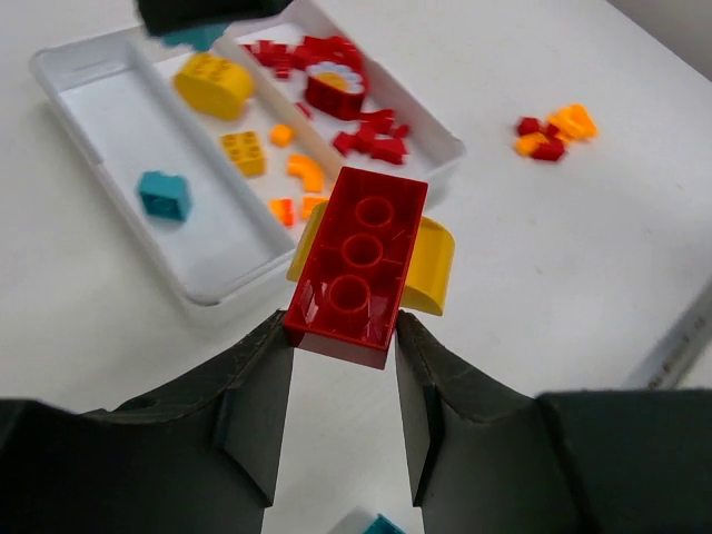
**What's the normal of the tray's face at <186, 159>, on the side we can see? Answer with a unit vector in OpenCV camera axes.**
(0.18, -0.47, -0.87)

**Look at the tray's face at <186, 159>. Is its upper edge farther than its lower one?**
Yes.

